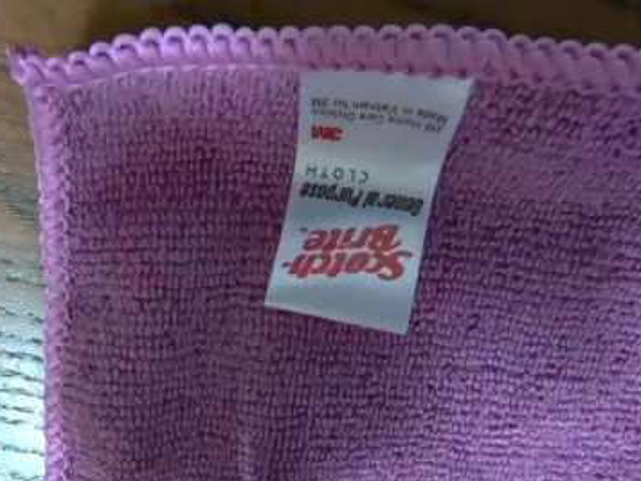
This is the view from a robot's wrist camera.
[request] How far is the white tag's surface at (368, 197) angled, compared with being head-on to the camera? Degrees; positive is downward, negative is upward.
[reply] 5
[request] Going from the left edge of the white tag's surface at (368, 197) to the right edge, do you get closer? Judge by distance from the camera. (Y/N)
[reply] N
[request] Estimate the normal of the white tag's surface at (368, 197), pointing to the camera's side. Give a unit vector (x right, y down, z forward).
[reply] [0.18, 0.16, -0.97]
